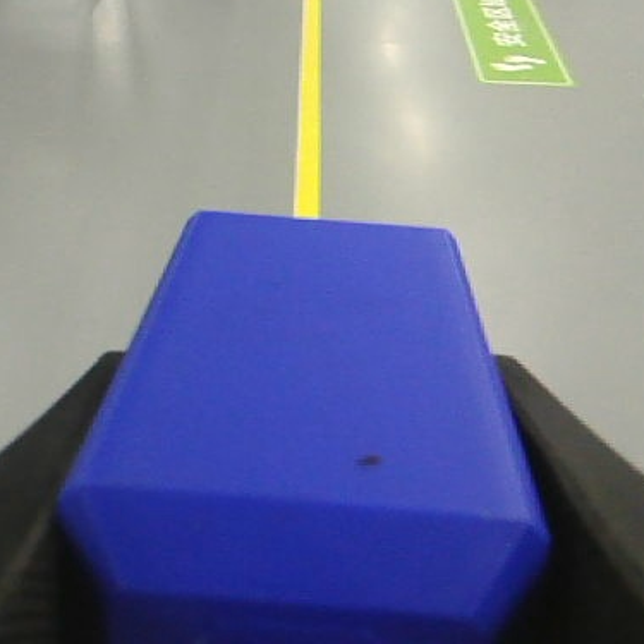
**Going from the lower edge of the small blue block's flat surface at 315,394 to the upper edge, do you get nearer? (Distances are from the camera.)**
No.

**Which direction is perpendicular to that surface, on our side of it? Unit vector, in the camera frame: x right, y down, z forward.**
[0.04, -0.89, -0.46]

